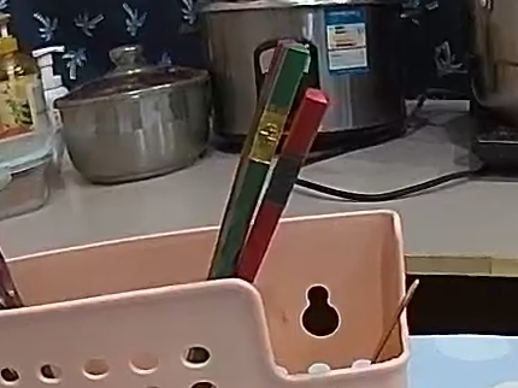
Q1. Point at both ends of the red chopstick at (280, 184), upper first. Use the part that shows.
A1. (320, 90) and (243, 278)

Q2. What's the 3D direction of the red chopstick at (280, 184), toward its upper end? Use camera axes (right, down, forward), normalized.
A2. x=0.28, y=-0.78, z=-0.56

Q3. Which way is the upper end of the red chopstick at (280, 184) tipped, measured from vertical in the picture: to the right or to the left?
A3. To the right.

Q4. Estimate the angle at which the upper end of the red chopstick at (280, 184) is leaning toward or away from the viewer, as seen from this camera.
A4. 33° toward the viewer.

